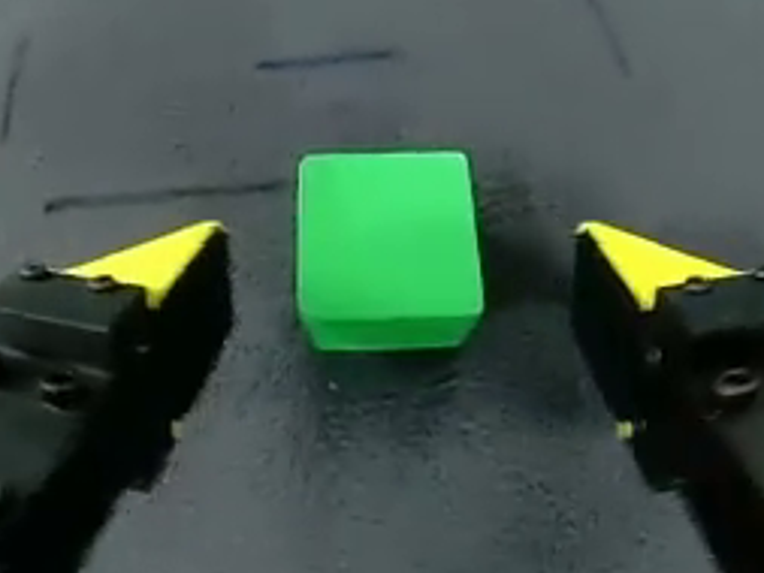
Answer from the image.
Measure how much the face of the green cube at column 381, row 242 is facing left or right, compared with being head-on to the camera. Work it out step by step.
Normal (right, down, forward): [-0.02, -0.24, -0.97]
Result: left by 1 degree

